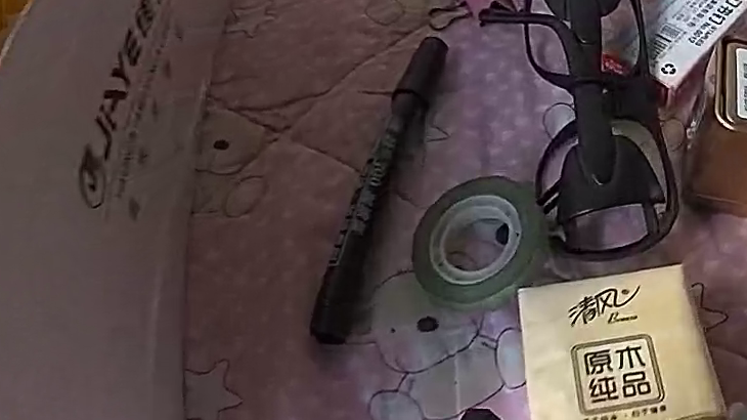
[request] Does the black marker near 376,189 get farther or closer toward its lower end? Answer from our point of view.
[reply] closer
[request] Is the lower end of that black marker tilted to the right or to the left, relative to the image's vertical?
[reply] left
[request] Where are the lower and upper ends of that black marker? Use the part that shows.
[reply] 325,345 and 440,38
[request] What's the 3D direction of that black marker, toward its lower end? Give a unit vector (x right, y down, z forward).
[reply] (-0.31, 0.84, -0.44)
